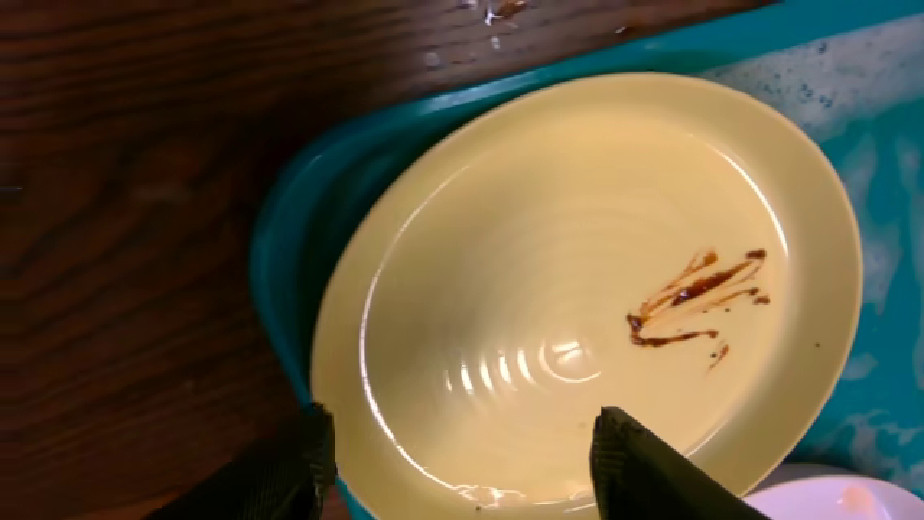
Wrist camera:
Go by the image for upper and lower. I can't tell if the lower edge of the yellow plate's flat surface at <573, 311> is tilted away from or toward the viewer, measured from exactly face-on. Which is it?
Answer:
Away from the viewer.
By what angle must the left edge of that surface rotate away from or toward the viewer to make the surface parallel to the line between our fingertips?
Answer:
Turn it away from the viewer by 11 degrees.
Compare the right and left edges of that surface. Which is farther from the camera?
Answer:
The right edge.
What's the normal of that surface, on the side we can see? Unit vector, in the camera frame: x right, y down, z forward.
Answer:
(0.18, 0.37, -0.91)
